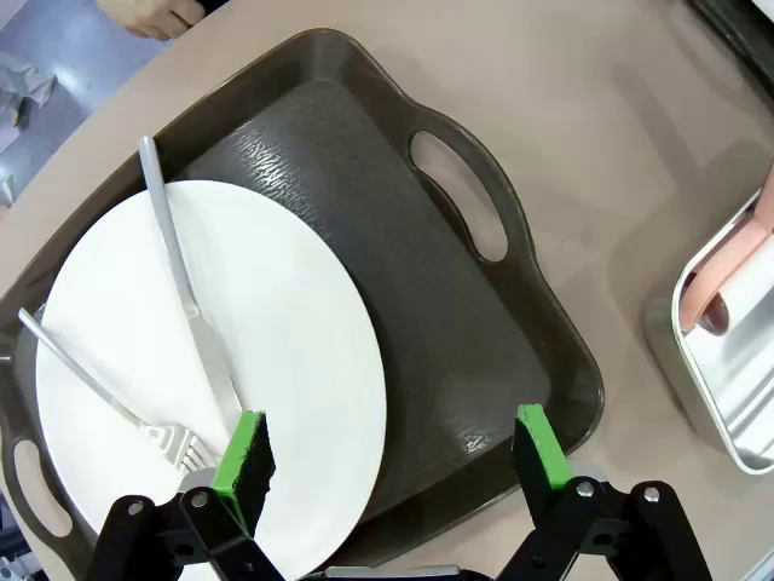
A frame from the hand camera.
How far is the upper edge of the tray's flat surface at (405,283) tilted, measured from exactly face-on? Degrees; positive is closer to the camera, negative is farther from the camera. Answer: -8
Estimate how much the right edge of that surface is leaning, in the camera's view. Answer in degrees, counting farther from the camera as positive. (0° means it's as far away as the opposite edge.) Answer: -4
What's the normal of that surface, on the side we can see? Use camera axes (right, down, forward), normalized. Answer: [-0.11, -0.12, -0.99]
